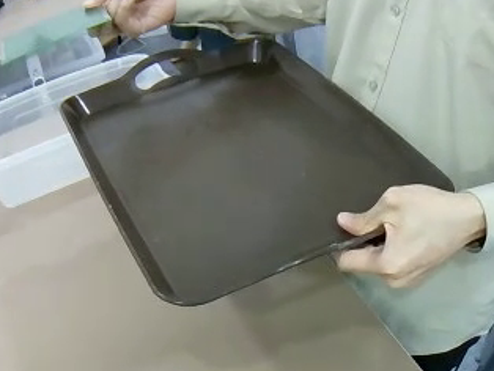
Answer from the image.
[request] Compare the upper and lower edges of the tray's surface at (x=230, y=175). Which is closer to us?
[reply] the lower edge
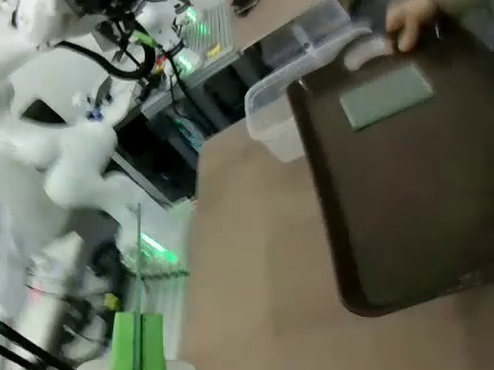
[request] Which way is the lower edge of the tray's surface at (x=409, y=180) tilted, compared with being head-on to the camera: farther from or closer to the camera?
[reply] closer to the camera
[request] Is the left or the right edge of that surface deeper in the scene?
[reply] the left edge
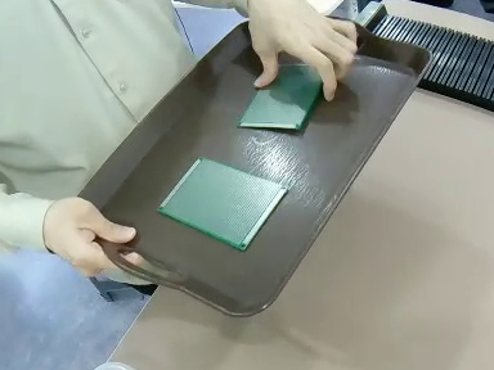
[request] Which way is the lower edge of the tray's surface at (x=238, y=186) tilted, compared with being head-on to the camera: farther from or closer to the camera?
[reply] closer to the camera
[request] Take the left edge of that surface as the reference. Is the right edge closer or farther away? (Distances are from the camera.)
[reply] closer
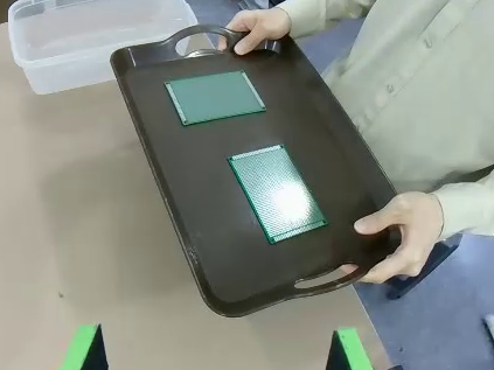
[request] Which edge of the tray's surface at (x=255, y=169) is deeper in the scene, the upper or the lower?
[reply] the upper edge
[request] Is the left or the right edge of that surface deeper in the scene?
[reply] the right edge
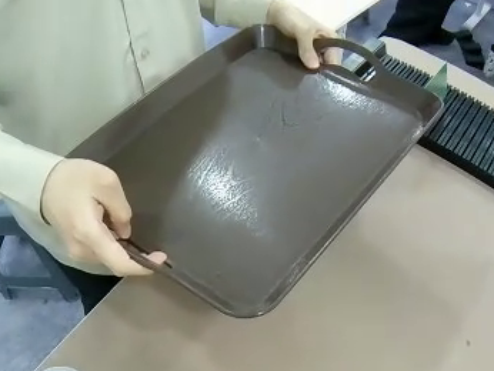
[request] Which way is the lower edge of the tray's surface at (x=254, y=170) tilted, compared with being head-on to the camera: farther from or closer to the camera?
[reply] closer to the camera
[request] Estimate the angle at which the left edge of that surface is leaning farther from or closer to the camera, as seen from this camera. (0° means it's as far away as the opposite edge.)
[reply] farther from the camera by 2°
